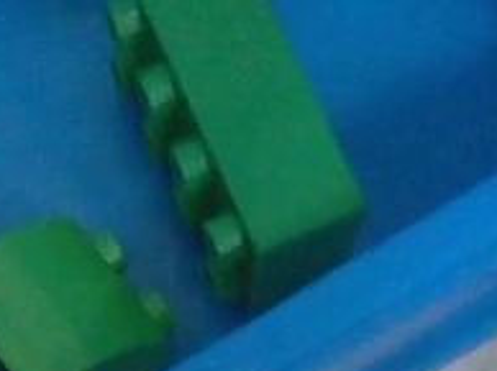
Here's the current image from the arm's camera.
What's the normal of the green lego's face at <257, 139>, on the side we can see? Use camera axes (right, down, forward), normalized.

(0.09, -0.45, -0.89)

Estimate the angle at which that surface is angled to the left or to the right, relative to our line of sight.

6° right

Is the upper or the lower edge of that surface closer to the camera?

Lower

